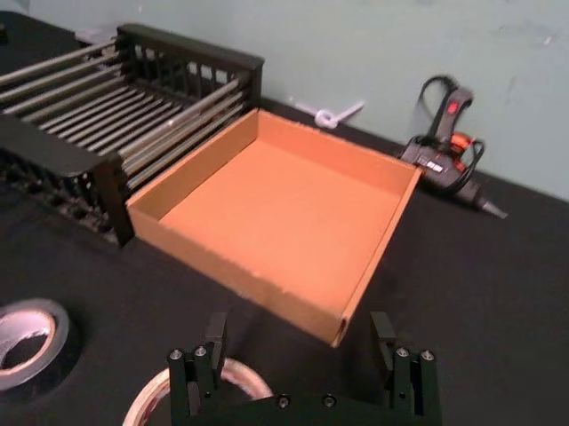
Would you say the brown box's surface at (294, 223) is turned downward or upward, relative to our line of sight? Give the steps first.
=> Normal (right, down, forward): (0.07, -0.72, -0.69)
Result: Up.
